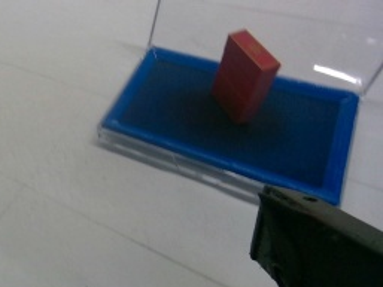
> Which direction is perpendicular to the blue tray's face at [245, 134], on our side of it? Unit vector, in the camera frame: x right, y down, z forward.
[0.18, -0.61, -0.77]
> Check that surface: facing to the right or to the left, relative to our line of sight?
right
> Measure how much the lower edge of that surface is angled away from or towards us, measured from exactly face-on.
towards by 41 degrees
